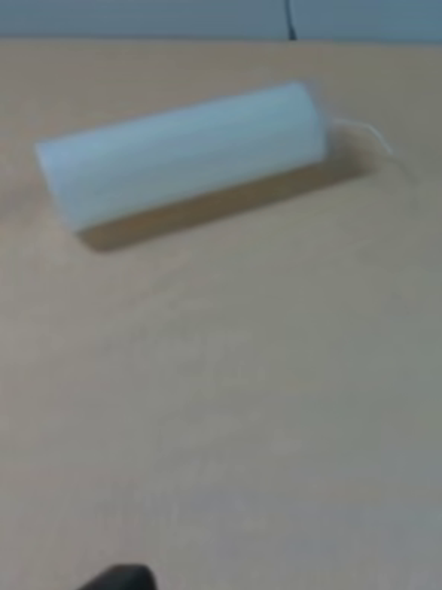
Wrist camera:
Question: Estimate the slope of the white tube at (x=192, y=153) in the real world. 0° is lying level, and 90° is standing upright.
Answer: 1°.

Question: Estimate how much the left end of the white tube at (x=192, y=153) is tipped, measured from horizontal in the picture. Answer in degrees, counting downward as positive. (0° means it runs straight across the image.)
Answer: 15

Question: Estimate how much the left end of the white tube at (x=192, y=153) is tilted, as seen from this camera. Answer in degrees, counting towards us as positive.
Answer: 7

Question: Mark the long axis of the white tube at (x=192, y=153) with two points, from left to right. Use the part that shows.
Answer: (x=50, y=191) and (x=324, y=119)

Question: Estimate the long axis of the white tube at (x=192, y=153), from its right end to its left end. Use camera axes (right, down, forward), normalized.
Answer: (-0.94, 0.32, -0.09)

